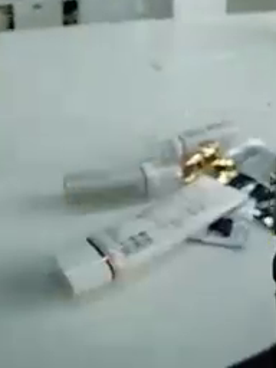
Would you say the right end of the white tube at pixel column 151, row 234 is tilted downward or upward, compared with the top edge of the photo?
Upward

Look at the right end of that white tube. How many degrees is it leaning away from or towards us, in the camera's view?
33° away from us

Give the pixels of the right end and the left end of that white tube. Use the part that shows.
column 233, row 180 and column 63, row 275

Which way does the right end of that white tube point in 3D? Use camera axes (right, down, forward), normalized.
x=0.77, y=-0.36, z=0.53

